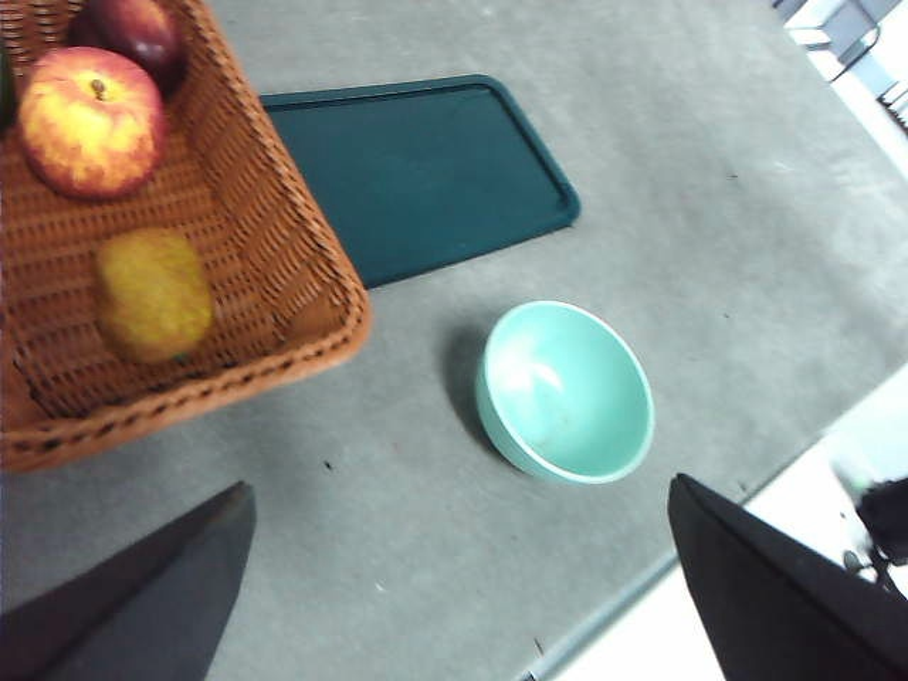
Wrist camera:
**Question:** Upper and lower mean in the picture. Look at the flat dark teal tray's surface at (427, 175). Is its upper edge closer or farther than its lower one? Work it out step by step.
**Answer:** Normal (right, down, forward): [0.40, -0.45, -0.80]
Result: Farther

